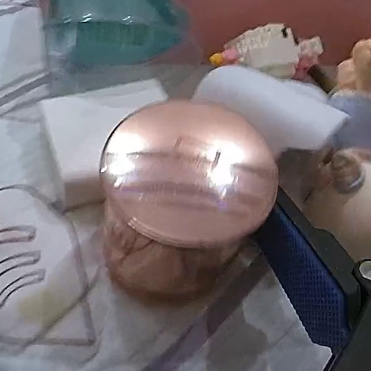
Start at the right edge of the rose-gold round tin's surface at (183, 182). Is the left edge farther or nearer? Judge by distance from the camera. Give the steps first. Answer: Normal (right, down, forward): [0.17, -0.47, -0.87]
Result: nearer
